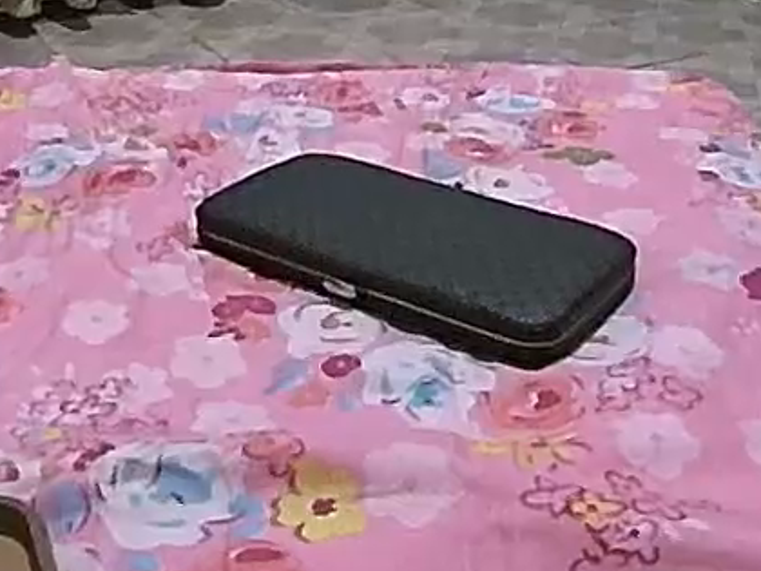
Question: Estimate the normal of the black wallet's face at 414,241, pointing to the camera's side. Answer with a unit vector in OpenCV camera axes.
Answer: [0.01, -0.87, -0.50]

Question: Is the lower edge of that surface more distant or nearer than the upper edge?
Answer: nearer

